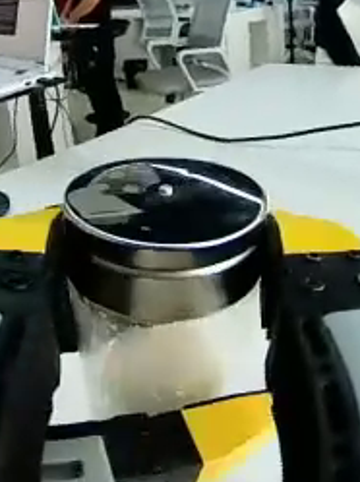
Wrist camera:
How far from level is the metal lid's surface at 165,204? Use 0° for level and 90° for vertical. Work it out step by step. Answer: Normal (right, down, forward): [0.03, -0.73, -0.69]
Up: [-0.06, -0.81, -0.58]
Result: 10°
